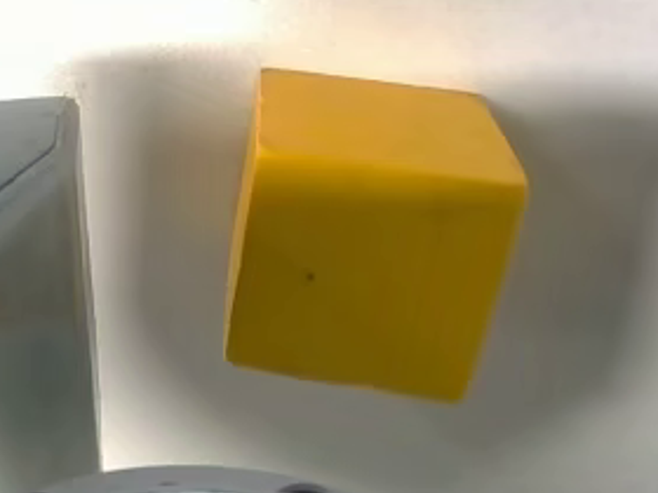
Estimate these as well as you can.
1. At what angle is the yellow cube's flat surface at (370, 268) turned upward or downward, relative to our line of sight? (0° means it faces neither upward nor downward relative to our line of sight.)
28 degrees downward
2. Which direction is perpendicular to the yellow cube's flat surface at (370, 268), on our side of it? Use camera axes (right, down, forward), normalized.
(0.04, 0.45, -0.89)
